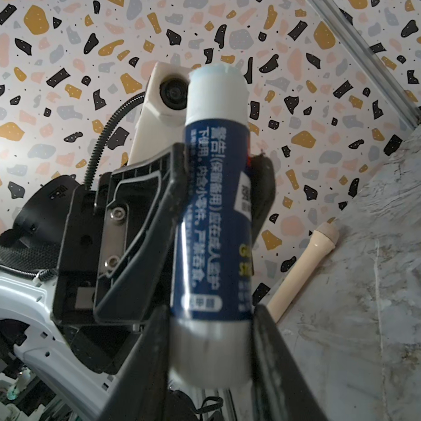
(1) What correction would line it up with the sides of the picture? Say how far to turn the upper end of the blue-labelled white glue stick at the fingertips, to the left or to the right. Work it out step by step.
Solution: Ends: upper (220,62); lower (212,388)
Result: Turn it to the left by 1°
